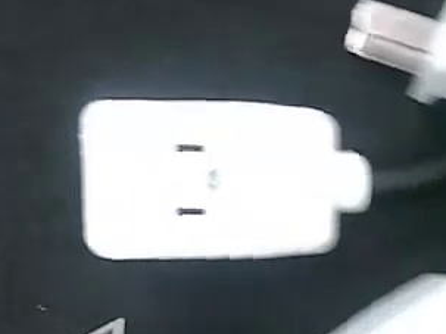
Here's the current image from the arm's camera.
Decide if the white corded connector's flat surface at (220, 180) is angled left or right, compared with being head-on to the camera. Right.
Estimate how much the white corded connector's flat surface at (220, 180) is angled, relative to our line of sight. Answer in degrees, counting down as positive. 1
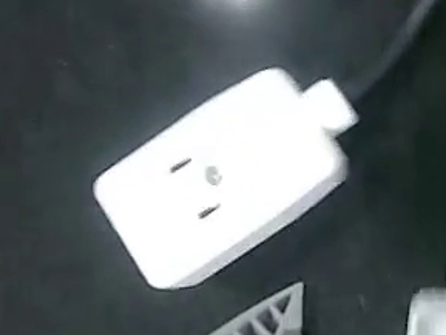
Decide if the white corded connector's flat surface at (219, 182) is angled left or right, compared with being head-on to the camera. Left.
